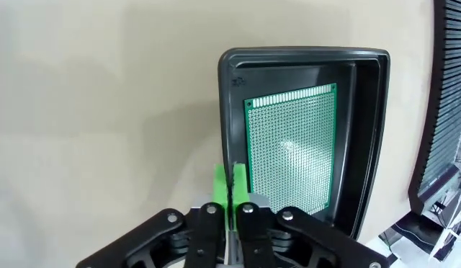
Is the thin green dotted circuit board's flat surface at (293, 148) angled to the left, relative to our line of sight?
no
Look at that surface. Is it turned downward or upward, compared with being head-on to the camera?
down
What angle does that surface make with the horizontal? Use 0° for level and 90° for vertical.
4°
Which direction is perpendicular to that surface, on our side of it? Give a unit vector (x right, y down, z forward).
(0.32, 0.32, -0.89)
